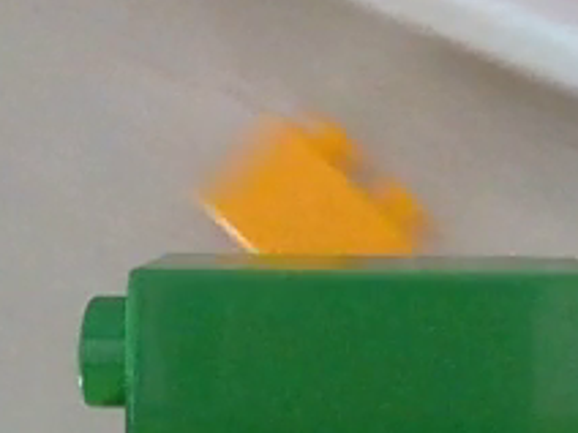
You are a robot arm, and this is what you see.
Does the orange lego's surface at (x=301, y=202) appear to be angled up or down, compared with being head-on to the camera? up
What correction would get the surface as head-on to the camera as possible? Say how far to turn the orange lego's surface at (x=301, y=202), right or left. turn it 7 deg right
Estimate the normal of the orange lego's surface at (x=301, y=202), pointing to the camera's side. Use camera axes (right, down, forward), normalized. (-0.12, -0.18, -0.98)
